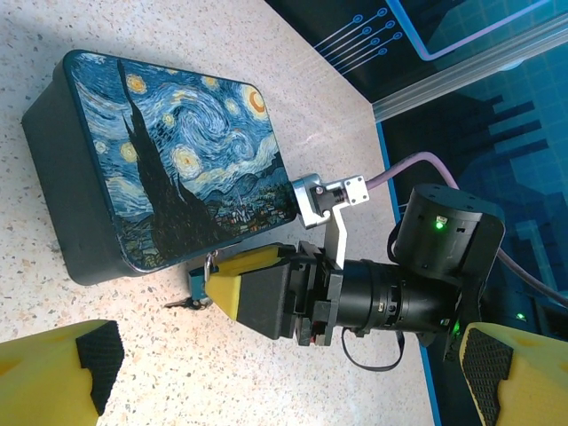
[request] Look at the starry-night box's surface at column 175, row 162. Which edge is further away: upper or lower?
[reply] Upper
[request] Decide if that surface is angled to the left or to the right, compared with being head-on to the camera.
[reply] Right
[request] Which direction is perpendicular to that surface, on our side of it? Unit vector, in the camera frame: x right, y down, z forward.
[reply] (0.78, -0.24, -0.58)
